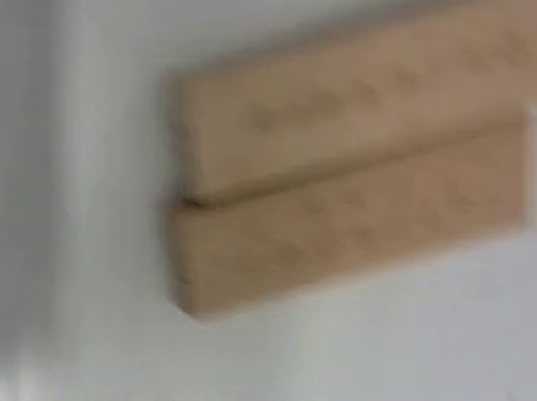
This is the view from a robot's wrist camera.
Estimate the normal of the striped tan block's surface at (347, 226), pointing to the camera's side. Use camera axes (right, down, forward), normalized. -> [0.39, 0.20, -0.90]
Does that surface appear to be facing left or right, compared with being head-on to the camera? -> Right
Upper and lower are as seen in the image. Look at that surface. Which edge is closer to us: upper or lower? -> The upper edge
